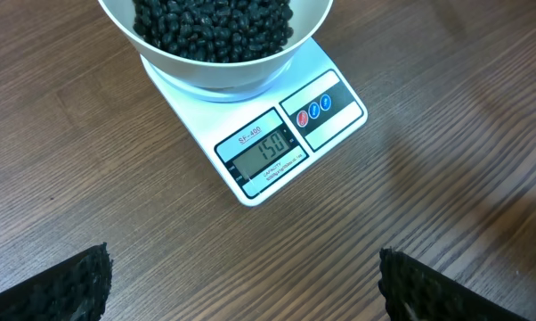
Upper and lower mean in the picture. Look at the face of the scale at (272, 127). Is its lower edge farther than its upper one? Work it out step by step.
Normal (right, down, forward): [0.23, -0.16, -0.96]
Result: No.
